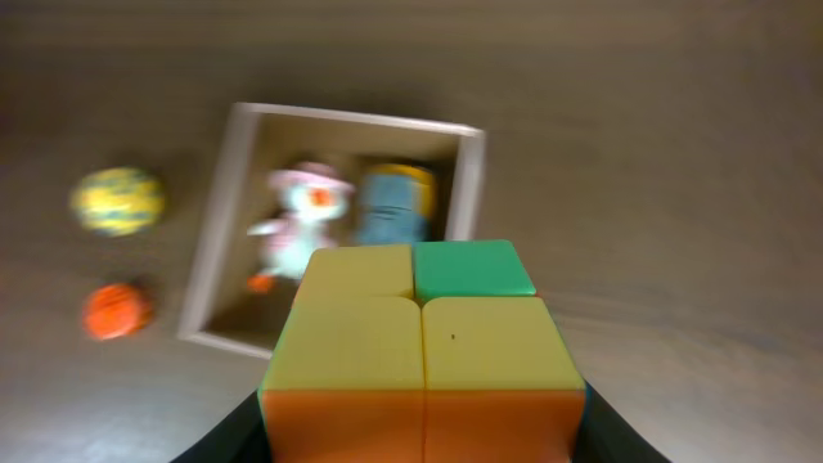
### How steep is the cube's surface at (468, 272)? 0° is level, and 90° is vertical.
51°.

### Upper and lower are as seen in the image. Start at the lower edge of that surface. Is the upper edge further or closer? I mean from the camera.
Further.

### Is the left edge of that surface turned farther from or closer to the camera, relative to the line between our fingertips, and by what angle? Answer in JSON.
{"direction": "farther", "degrees": 1}

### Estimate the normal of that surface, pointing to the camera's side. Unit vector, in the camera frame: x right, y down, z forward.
[0.00, -0.88, -0.48]

